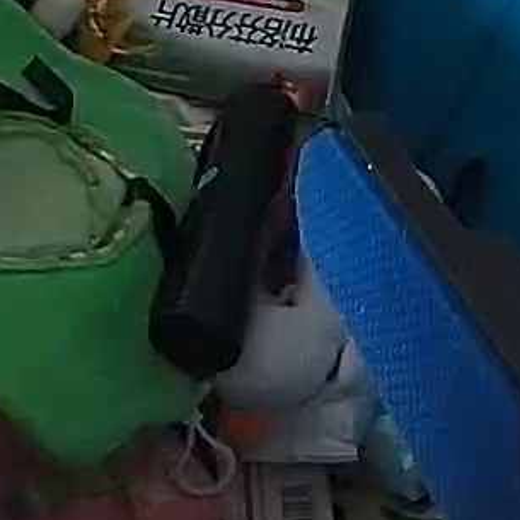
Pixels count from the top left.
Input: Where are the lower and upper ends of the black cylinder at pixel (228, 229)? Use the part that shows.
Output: (177, 375) and (273, 80)
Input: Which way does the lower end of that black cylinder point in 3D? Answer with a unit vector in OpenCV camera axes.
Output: x=-0.17, y=0.67, z=-0.72
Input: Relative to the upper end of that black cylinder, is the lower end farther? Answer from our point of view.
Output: Nope
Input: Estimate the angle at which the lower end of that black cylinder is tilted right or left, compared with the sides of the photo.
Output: Left by 18°
